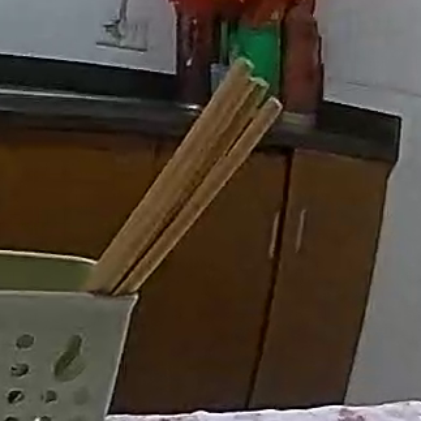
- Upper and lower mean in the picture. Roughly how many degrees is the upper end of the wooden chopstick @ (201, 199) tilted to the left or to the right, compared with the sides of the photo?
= 38° right.
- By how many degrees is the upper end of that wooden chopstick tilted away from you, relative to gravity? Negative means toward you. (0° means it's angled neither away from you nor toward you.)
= -8
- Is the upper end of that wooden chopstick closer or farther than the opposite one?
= Closer.
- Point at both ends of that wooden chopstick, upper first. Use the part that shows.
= (277, 99) and (120, 297)
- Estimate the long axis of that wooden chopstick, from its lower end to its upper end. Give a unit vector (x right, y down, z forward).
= [0.64, -0.73, -0.22]
